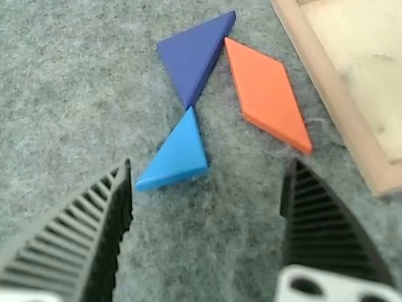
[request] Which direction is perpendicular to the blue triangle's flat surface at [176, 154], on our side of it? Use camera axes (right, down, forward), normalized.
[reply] [-0.17, -0.43, -0.89]
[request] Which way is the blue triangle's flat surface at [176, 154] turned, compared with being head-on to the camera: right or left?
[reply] left
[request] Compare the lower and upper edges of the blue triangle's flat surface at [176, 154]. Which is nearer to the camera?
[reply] the lower edge
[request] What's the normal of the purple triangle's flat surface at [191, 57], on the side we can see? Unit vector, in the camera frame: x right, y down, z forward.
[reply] [-0.12, -0.38, -0.92]
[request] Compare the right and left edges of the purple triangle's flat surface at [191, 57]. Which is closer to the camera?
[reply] the right edge
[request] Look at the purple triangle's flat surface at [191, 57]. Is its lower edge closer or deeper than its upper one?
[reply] closer
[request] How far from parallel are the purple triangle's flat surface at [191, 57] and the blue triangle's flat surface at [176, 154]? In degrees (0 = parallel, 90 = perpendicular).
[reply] 4°
